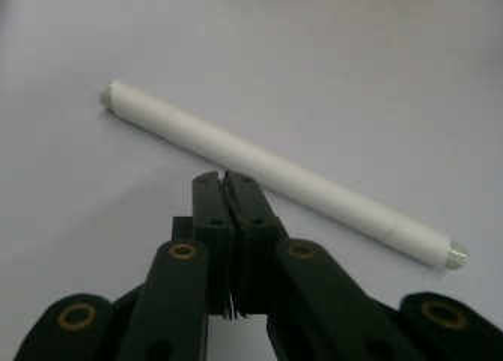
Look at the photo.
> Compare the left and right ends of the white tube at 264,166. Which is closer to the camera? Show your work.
Ends: left 103,89; right 464,263
Axis, right to left (right, down, forward): [-0.89, -0.44, -0.12]
Result: left
